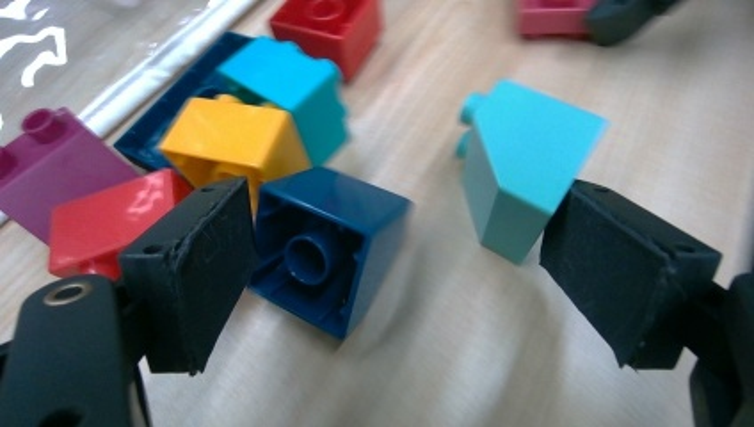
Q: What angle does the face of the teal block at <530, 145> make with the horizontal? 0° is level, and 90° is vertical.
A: 1°
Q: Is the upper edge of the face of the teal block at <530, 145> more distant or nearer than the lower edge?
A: More distant
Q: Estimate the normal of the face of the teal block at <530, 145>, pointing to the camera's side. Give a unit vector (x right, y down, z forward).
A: (-0.10, -0.47, -0.88)
